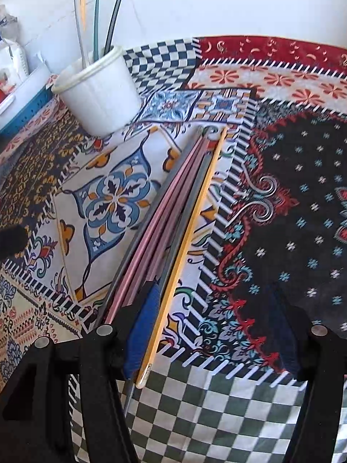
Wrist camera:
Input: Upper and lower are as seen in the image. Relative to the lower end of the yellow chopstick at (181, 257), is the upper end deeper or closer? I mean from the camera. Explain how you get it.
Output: Ends: upper (226, 126); lower (141, 389)
Axis, lower to upper (right, down, forward): [0.32, -0.90, 0.30]
Result: Deeper.
